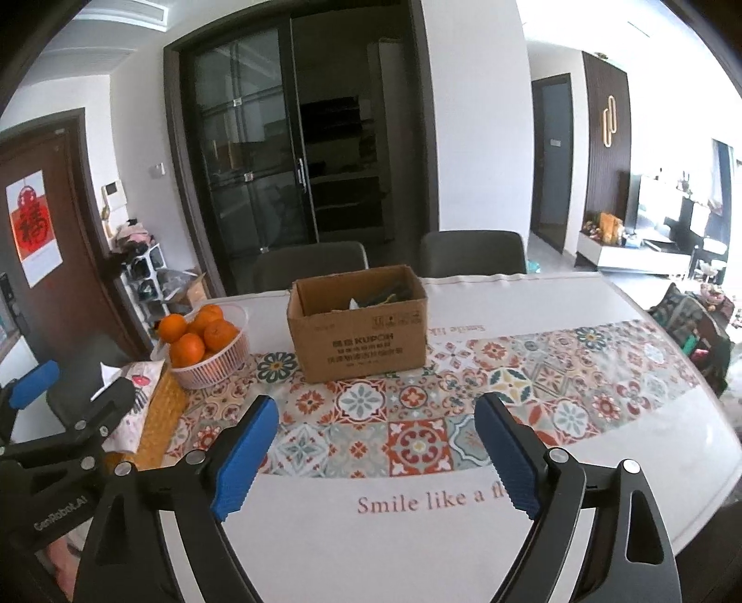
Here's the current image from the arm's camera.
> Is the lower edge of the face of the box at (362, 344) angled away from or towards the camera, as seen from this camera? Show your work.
Normal (right, down, forward): [0.10, 0.51, -0.86]
Result: Away from the camera.
